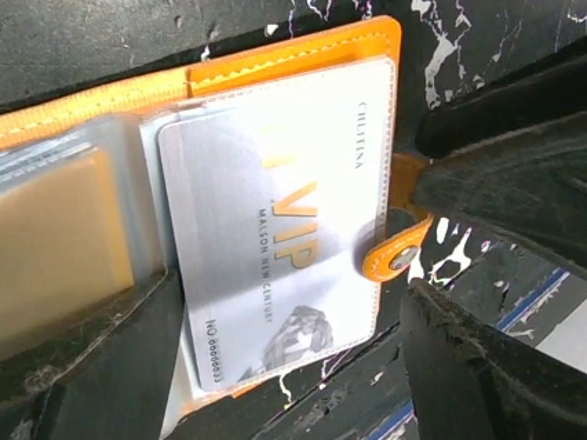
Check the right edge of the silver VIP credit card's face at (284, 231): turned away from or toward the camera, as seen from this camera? Away from the camera
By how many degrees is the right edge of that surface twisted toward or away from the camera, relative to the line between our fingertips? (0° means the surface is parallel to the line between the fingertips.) Away from the camera by 30 deg
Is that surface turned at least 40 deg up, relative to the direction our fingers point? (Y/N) N
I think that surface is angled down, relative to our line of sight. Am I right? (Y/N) Y
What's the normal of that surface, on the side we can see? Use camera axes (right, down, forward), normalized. [0.50, 0.49, -0.72]
